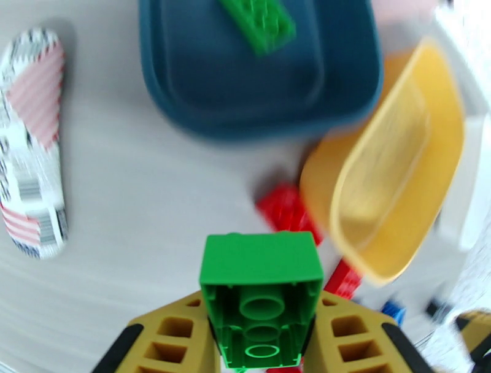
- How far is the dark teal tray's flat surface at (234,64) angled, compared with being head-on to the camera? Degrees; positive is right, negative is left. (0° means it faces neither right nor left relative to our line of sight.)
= 18
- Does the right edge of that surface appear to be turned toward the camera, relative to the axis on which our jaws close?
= no
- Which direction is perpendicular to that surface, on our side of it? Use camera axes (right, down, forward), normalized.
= (0.34, 0.19, -0.92)
